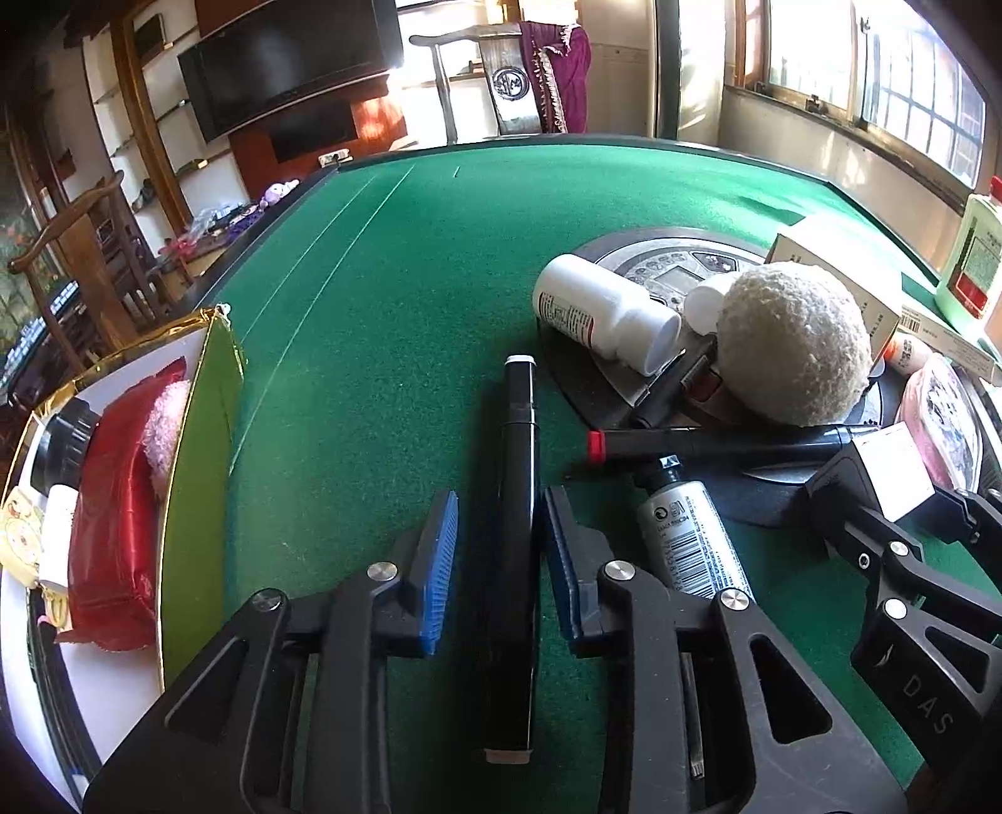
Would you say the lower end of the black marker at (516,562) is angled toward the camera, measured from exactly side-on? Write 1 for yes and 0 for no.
1
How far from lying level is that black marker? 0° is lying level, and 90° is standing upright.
2°.
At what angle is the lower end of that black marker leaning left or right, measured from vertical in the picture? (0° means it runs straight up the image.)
3° left.
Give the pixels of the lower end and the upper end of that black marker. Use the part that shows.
(503,763) and (523,355)
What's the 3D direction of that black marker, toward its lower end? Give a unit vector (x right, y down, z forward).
x=-0.06, y=0.77, z=-0.63
